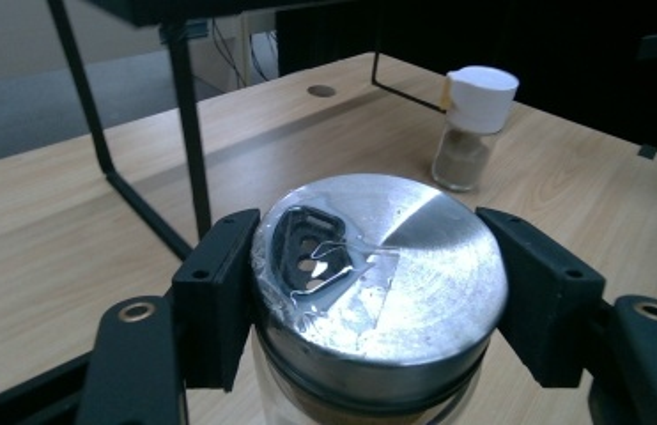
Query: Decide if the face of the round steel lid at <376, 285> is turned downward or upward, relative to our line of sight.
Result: up
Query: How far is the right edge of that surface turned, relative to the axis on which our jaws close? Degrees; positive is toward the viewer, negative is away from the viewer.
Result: 0
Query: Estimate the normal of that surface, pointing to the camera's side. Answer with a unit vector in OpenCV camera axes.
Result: x=0.01, y=-0.71, z=-0.70
